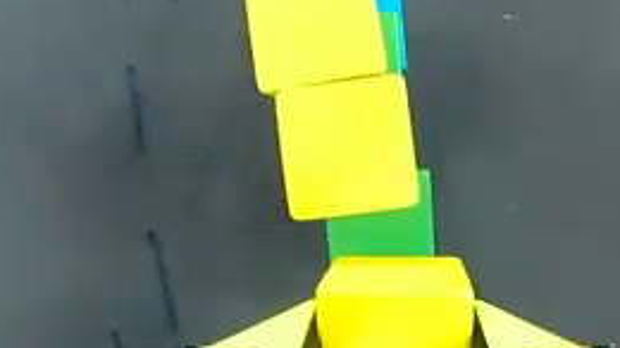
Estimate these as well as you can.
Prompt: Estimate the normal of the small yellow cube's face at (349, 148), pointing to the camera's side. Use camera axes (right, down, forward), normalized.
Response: x=-0.12, y=0.04, z=-0.99

